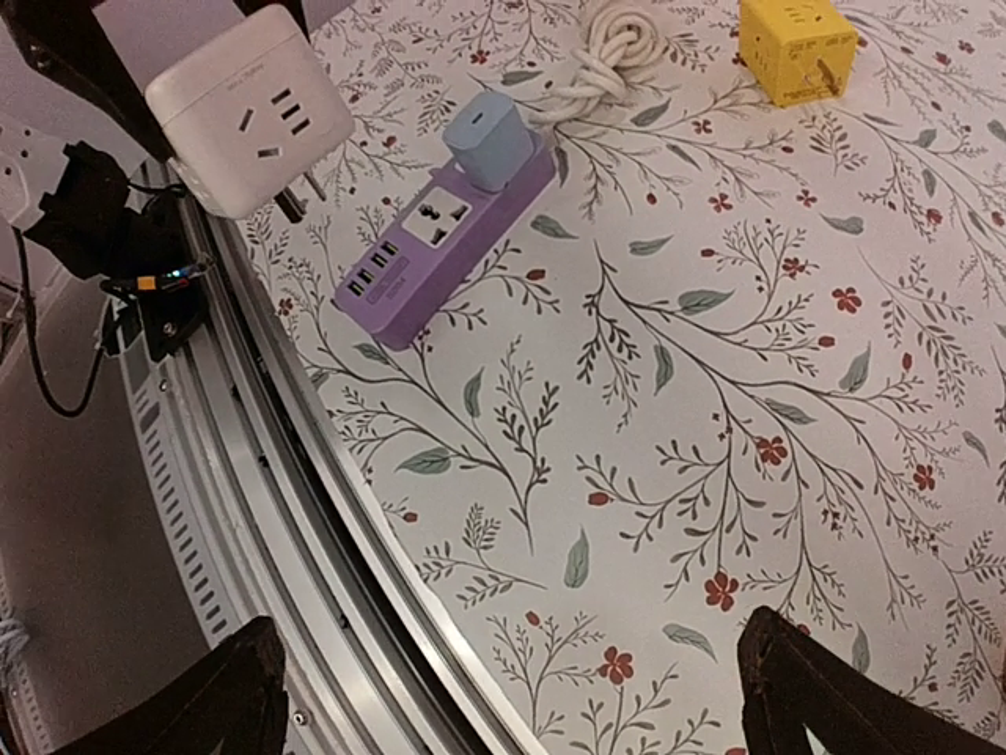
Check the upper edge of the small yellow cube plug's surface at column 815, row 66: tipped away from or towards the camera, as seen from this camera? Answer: towards
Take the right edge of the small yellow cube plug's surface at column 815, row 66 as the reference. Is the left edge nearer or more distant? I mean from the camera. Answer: nearer
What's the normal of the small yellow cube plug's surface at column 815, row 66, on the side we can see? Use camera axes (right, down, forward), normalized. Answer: x=0.16, y=0.92, z=-0.36
